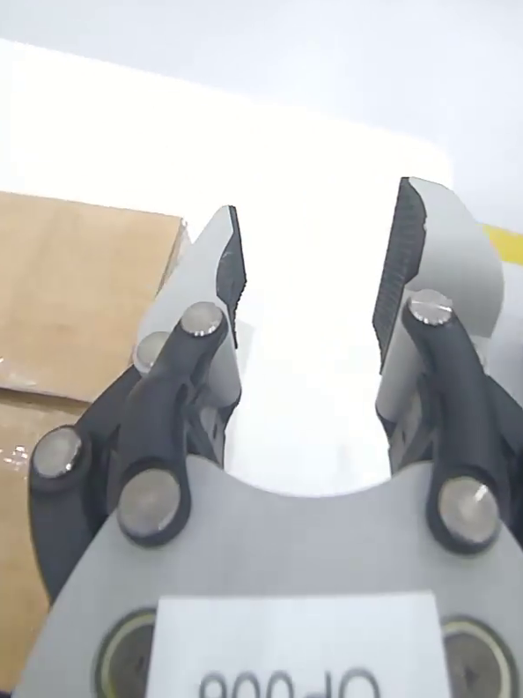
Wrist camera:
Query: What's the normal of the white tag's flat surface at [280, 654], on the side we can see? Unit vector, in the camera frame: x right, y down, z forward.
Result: (-0.08, -0.67, -0.74)
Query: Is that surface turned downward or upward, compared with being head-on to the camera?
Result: Up.
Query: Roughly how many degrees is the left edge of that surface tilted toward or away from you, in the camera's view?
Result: 3 degrees away.
